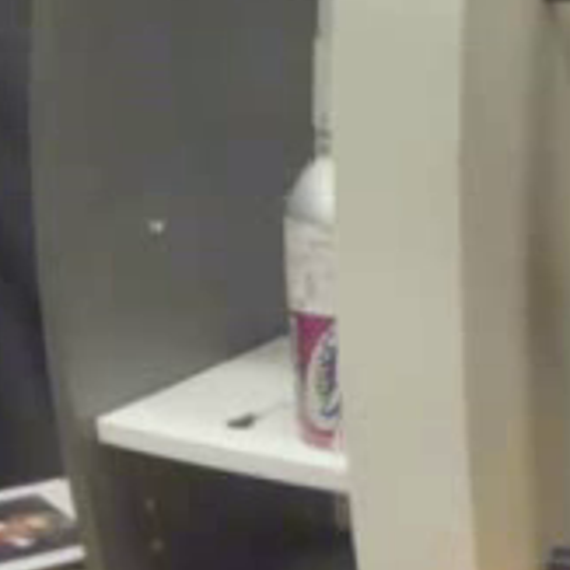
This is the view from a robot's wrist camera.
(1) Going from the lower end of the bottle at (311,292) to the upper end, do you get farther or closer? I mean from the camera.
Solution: closer
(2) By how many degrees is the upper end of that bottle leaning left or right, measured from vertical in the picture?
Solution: left by 2 degrees
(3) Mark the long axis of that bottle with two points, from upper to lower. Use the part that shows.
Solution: (308,138) and (321,446)
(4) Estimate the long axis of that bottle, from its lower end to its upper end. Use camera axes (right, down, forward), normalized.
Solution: (-0.03, -0.97, -0.25)
